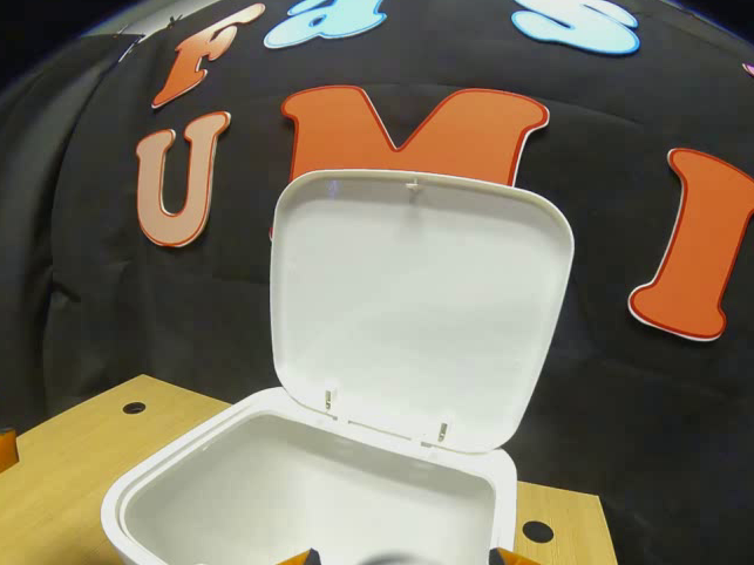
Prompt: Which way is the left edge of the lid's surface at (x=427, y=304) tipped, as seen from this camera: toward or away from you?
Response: Away from me.

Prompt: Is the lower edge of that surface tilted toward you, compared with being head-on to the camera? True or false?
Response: False.

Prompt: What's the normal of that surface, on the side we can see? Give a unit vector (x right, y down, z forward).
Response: (-0.37, 0.12, -0.92)

